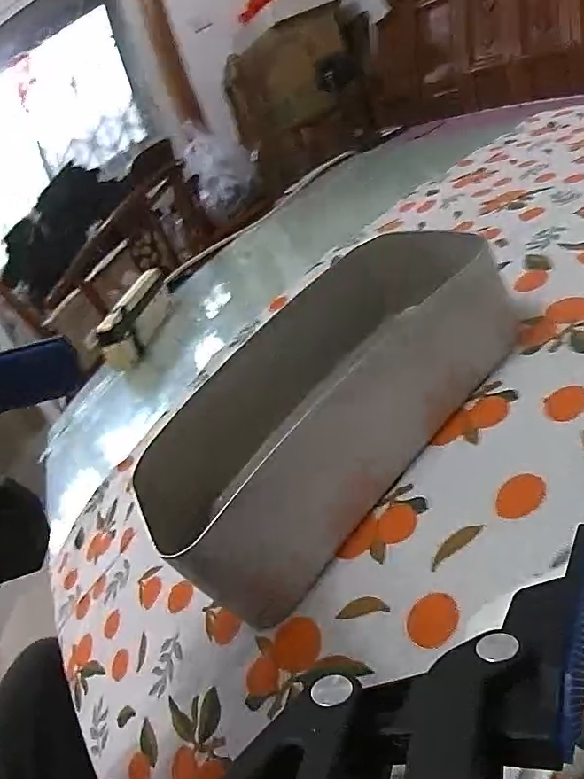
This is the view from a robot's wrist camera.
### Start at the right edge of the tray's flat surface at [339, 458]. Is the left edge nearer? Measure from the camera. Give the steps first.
Normal (right, down, forward): x=0.41, y=0.21, z=-0.89
Result: yep

